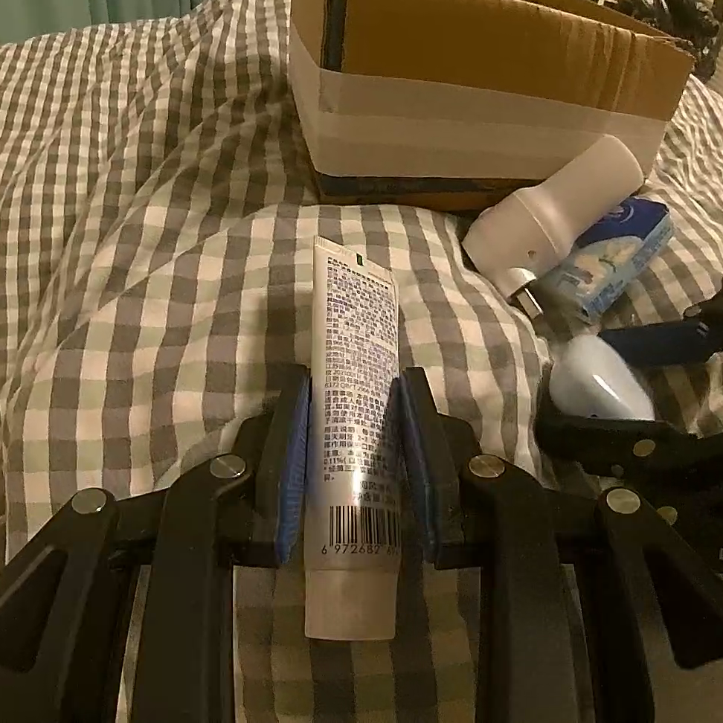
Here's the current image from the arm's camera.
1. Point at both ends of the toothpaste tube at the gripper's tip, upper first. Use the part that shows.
(356, 236) and (351, 641)
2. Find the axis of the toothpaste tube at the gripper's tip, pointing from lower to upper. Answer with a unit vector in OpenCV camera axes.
[0.00, -0.88, 0.48]
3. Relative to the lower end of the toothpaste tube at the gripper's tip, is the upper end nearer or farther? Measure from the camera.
Farther
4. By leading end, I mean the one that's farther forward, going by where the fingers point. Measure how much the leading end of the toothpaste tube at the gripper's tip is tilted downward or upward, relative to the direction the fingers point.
34 degrees up
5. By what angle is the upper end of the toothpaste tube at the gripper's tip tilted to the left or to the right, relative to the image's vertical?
1 degree right
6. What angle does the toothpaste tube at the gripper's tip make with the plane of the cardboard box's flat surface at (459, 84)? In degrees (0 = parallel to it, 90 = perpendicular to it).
77 degrees
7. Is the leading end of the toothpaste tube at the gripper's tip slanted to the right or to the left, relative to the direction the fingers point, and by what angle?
1 degree right
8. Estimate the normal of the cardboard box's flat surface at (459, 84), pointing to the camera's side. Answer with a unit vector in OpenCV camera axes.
[0.17, 0.79, -0.59]
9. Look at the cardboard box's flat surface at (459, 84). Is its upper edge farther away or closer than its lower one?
Closer
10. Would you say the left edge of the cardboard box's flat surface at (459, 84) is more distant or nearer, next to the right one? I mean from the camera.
Nearer
